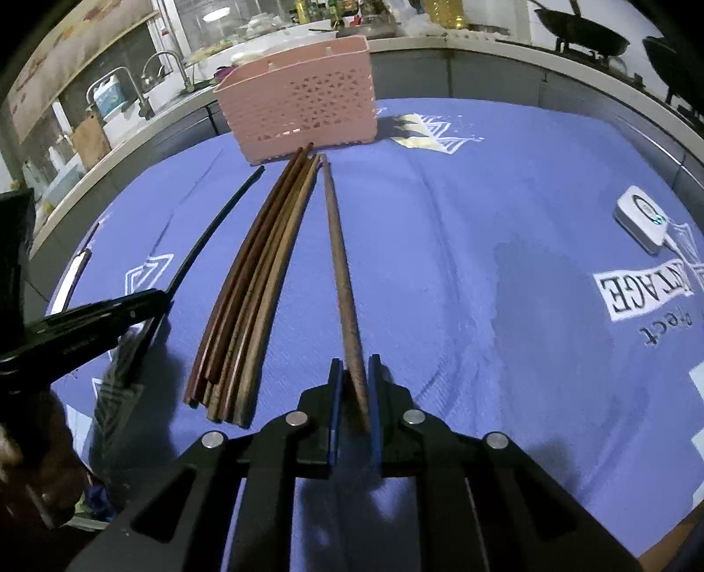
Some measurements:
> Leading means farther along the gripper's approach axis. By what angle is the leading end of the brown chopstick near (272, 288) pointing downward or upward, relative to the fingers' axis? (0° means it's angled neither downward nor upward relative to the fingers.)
45 degrees upward
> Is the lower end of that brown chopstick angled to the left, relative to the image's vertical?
yes
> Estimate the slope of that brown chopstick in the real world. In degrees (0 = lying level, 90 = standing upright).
1 degree
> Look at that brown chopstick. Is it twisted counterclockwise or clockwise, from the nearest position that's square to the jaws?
clockwise
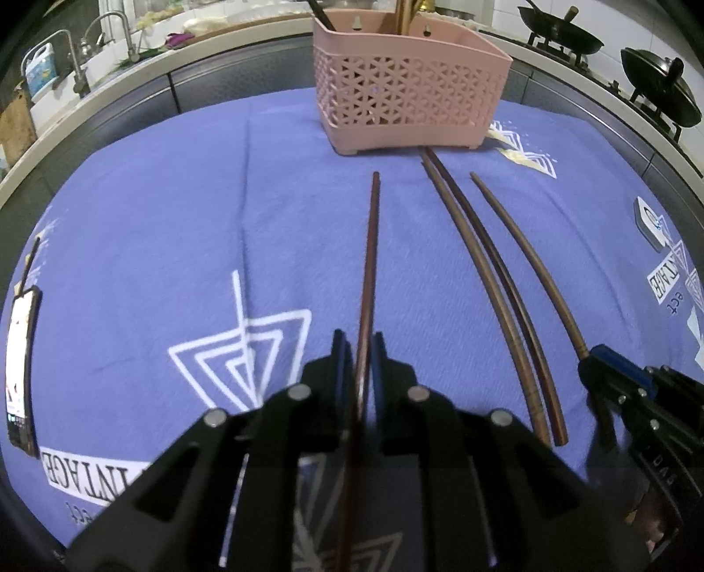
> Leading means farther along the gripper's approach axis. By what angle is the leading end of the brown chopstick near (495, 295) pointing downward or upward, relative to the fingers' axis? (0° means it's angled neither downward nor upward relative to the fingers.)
45 degrees upward
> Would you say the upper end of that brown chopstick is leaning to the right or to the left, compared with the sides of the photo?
to the left
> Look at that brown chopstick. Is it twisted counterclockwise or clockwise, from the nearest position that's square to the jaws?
counterclockwise
